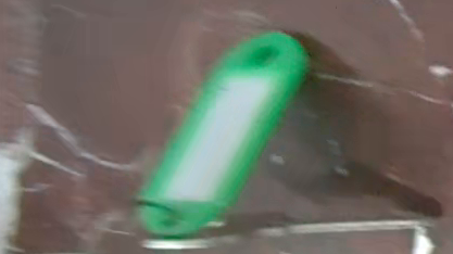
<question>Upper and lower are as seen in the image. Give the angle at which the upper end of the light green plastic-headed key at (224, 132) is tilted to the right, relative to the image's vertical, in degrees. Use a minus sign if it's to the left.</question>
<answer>29</answer>
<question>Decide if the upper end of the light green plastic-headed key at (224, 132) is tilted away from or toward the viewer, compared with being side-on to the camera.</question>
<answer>away</answer>
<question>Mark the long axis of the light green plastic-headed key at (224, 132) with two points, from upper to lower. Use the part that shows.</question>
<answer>(281, 30) and (164, 239)</answer>
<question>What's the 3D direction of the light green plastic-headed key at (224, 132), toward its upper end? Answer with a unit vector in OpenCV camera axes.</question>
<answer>(0.42, -0.82, 0.40)</answer>
